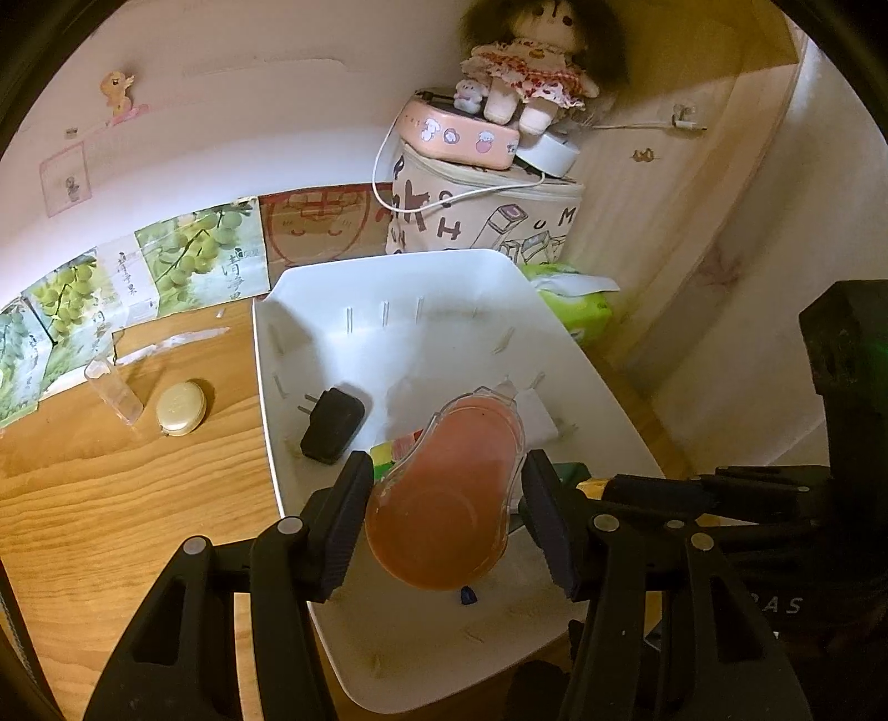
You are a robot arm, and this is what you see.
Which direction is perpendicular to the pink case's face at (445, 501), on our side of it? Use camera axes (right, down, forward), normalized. x=0.04, y=-0.41, z=-0.91
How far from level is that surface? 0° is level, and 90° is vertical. 17 degrees
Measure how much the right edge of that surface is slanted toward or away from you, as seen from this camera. Away by 3 degrees
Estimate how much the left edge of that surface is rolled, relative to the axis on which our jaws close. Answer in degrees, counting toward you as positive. 2
